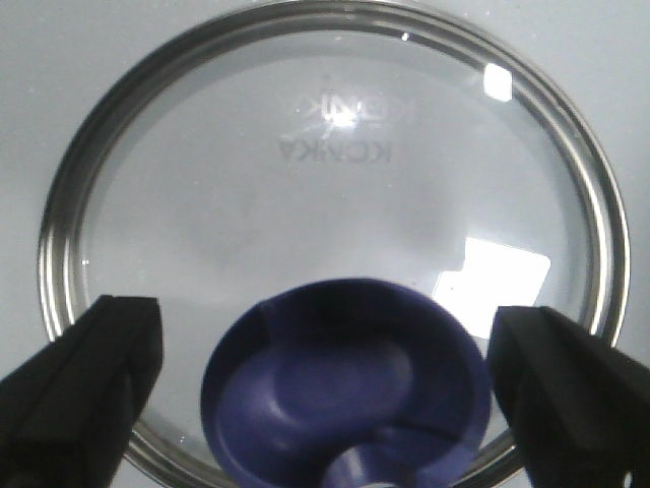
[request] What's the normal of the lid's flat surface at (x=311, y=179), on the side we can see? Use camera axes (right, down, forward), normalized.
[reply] x=-0.01, y=0.32, z=-0.95
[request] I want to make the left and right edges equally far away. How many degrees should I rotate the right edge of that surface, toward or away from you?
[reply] Turn it 2 degrees away from me.
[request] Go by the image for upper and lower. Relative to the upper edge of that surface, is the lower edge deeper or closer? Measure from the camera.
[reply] Deeper.
